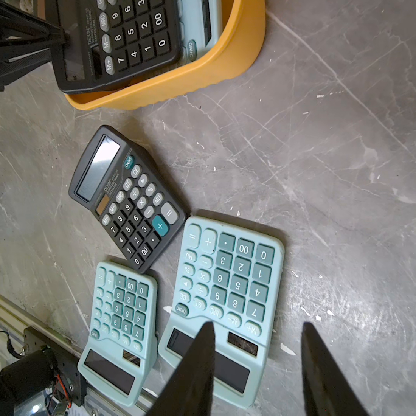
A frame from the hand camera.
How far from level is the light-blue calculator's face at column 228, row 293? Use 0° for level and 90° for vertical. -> 8°
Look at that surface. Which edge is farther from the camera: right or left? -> the left edge
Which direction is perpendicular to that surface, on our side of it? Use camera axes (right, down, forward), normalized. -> [-0.58, -0.03, -0.82]
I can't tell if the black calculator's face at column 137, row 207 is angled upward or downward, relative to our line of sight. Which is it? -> downward
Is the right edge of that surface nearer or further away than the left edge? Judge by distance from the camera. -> nearer
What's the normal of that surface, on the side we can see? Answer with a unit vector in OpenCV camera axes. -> [-0.53, 0.22, -0.82]
